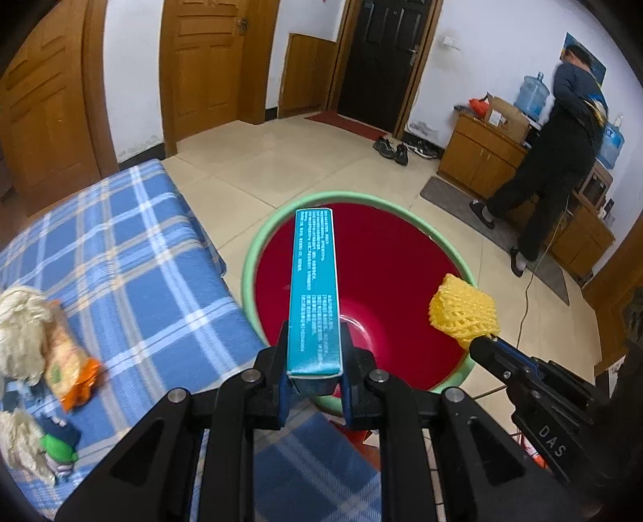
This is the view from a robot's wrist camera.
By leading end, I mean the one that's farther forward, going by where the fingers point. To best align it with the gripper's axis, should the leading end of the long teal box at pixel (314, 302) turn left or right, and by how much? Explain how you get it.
Ends: upper (314, 208); lower (315, 395)
Axis, lower to upper (right, down, forward): [-0.02, -0.78, 0.63]
Fingers: [-0.02, -0.25, 0.97]
Result: turn it 1° right
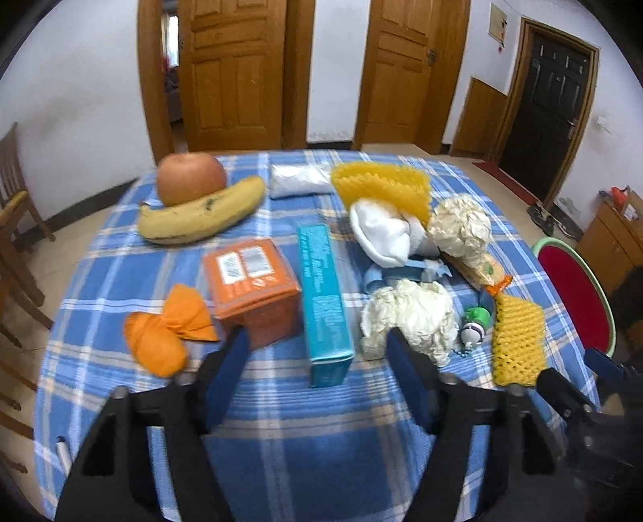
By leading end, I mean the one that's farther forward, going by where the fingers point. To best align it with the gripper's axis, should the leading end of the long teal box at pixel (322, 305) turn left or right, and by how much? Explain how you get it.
Ends: upper (311, 225); lower (334, 385)
Axis, lower to upper (right, down, forward): [-0.12, -0.75, 0.65]
Fingers: [-0.02, -0.25, 0.97]
Result: turn it 8° right
